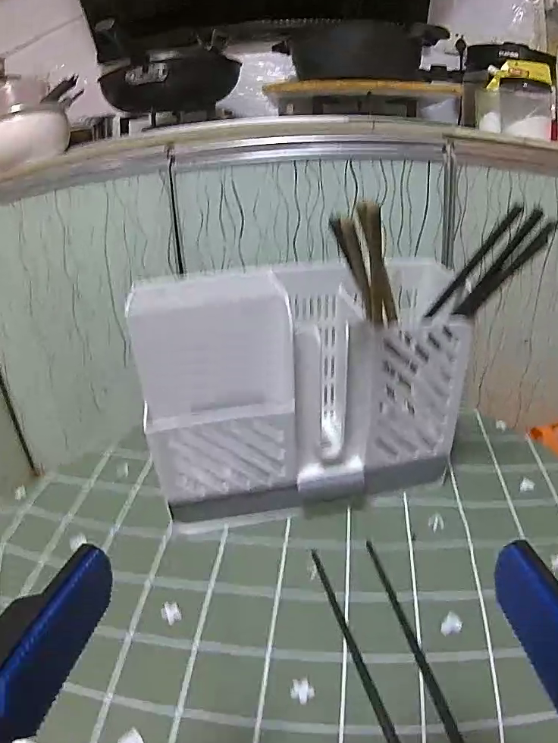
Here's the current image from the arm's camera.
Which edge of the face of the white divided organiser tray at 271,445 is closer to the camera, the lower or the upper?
The upper edge.
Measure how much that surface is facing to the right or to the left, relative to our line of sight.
13 degrees to the right.
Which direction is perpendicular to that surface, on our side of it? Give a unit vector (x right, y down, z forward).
[0.19, 0.45, -0.87]
